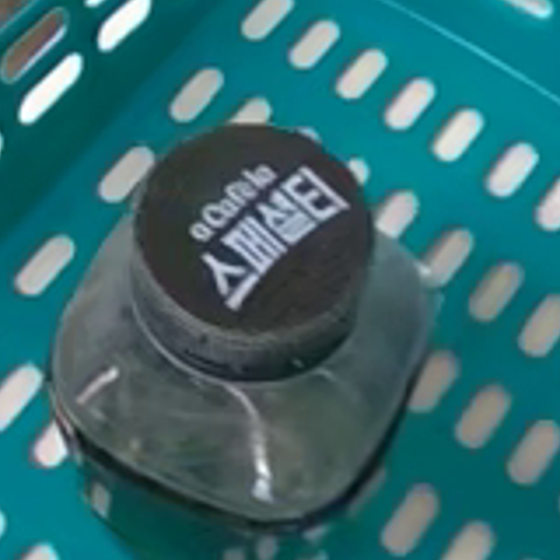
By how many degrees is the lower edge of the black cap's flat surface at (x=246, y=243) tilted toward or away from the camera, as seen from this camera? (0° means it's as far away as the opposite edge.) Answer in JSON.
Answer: {"direction": "toward", "degrees": 26}
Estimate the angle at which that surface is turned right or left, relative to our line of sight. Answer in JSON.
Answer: {"direction": "right", "degrees": 3}
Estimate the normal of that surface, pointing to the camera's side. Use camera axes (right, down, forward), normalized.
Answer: x=0.07, y=-0.41, z=-0.91
